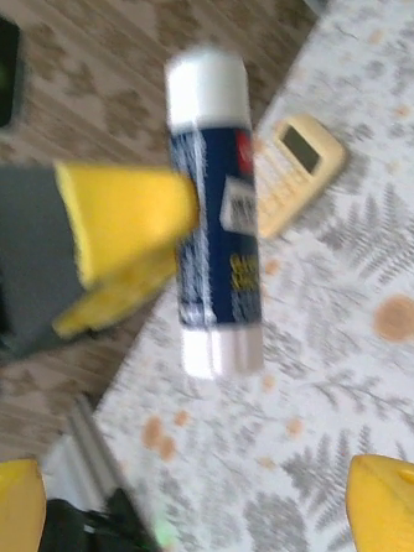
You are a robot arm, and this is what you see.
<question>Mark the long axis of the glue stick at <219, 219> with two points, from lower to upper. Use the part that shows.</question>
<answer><227, 377> and <210, 46></answer>
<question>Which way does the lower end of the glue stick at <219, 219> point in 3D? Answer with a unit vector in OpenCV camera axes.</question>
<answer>[0.05, 1.00, 0.01]</answer>
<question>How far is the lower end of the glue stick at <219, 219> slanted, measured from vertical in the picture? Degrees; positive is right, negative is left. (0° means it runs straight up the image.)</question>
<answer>3</answer>
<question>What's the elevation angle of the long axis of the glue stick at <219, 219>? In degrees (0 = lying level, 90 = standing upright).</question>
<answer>27°</answer>
